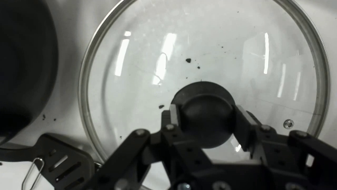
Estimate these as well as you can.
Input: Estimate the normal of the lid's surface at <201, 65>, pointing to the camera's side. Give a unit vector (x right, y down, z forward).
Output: [-0.07, 0.21, -0.98]
